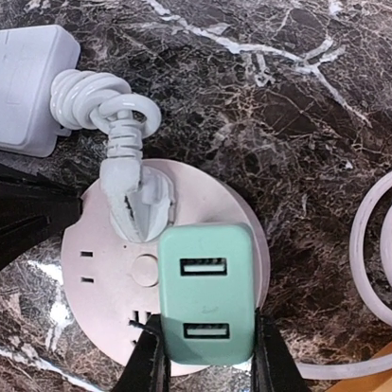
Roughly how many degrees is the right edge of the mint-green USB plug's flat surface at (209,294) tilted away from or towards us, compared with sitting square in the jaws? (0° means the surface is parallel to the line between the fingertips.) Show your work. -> Normal (right, down, forward): x=-0.15, y=-0.11, z=-0.98
Line between the fingertips: x=1.00, y=0.00, z=-0.07
Result: towards us by 4°
